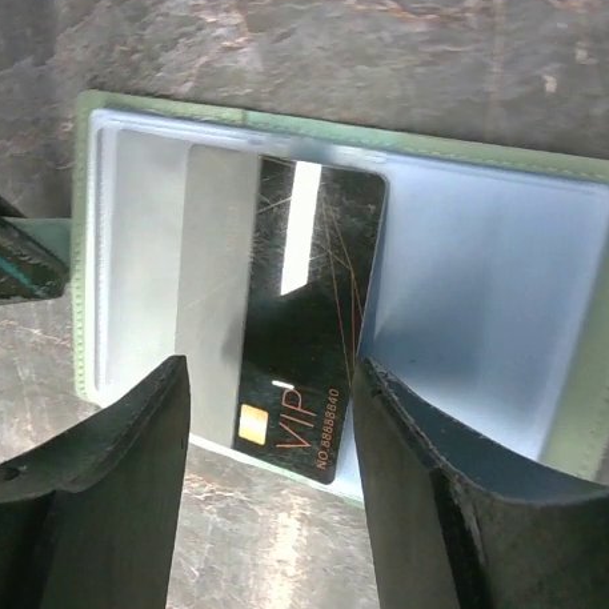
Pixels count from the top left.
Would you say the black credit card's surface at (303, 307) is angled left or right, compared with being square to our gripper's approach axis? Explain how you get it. Normal (right, down, forward): [-0.38, 0.25, -0.89]
Fingers: [-0.03, -0.78, 0.63]
Result: Left
